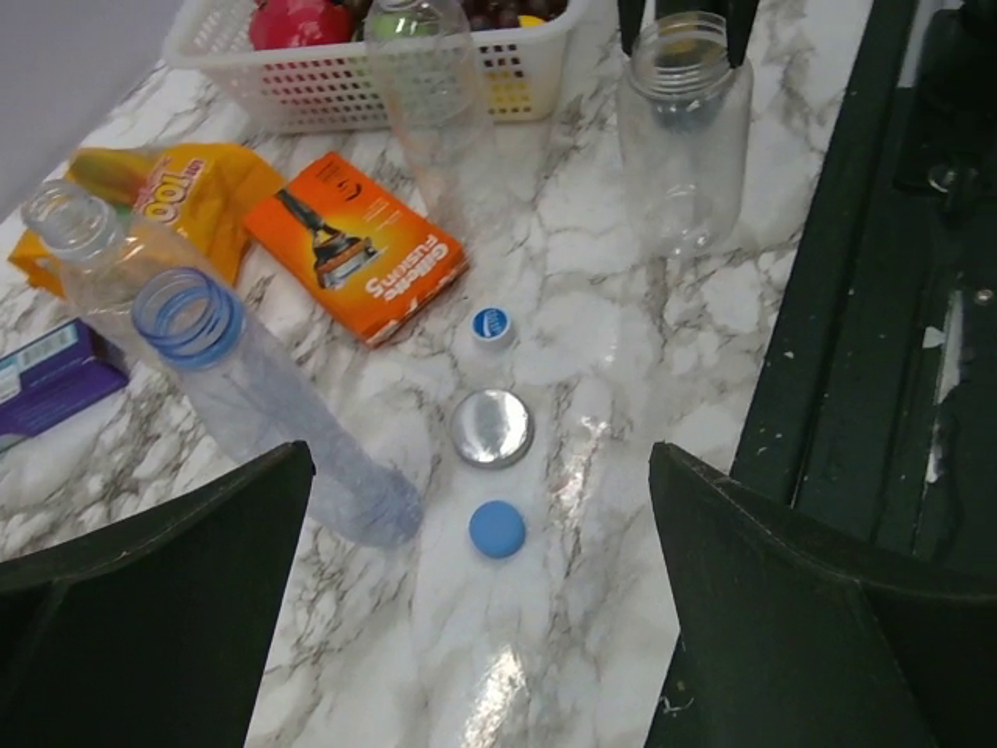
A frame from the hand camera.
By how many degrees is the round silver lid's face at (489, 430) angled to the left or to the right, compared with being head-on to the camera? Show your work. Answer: Normal (right, down, forward): [-0.13, -0.44, -0.89]
Result: to the left by 9°
